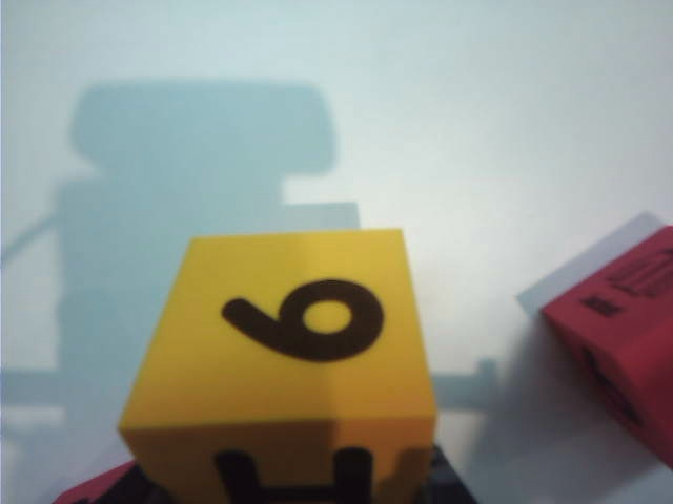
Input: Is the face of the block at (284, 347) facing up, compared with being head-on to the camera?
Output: Yes
